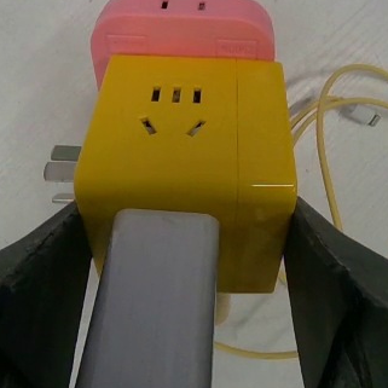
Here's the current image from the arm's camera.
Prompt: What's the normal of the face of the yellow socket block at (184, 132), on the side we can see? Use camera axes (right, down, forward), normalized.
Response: (-0.01, -0.59, -0.80)

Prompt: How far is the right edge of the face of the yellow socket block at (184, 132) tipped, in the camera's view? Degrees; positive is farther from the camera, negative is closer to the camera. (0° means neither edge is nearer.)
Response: -2

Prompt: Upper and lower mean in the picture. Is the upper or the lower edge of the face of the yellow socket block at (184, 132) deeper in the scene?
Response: the upper edge

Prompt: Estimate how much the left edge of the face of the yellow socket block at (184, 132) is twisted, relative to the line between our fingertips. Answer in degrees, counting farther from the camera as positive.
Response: -1

